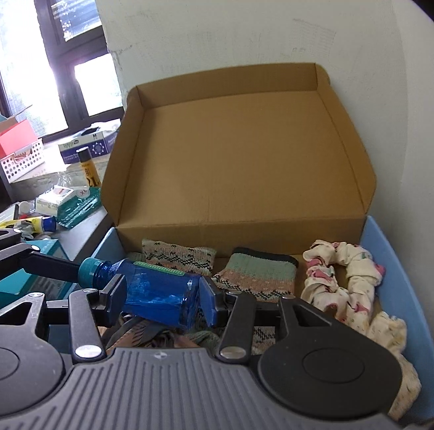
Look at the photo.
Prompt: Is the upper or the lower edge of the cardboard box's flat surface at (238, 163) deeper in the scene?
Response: the upper edge

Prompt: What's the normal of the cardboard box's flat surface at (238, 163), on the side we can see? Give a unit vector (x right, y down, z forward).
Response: (-0.14, -0.45, -0.88)

